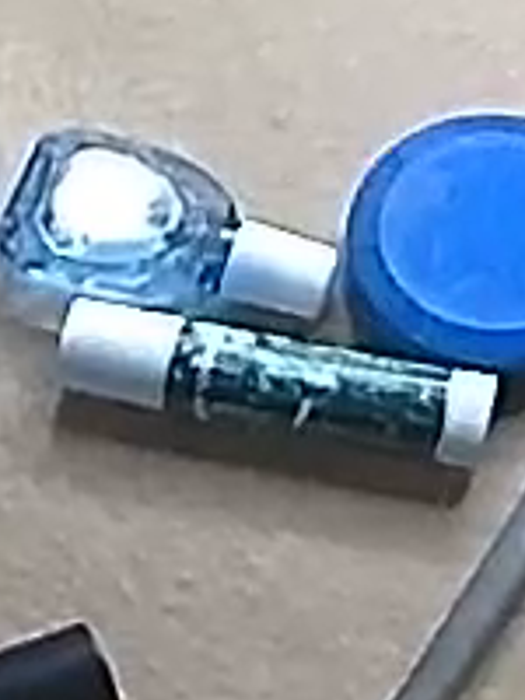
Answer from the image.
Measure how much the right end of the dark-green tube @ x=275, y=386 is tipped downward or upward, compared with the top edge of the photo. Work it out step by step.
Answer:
Ends: right x=492, y=422; left x=60, y=342
Result: 11 degrees down
